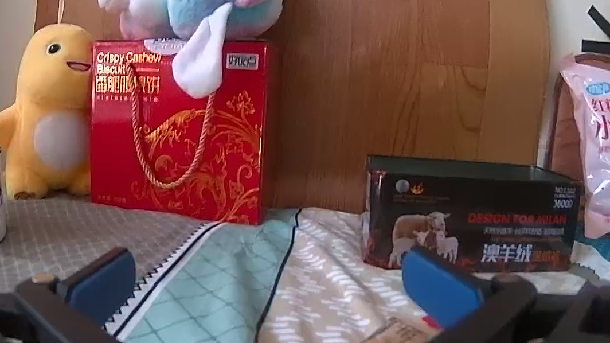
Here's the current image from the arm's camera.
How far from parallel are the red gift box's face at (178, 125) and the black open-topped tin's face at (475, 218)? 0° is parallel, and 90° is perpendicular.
3°
